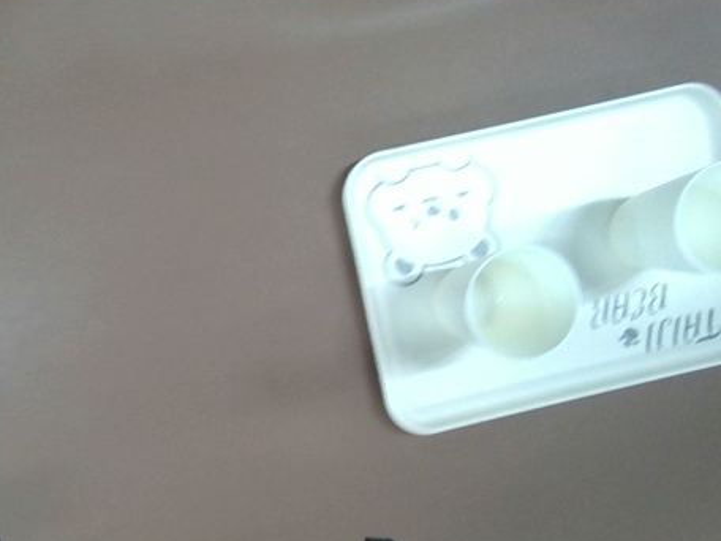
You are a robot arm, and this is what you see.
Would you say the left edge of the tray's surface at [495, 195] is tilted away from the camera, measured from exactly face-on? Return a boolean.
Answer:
False
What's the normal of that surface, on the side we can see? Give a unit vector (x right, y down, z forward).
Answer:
x=0.27, y=-0.04, z=-0.96
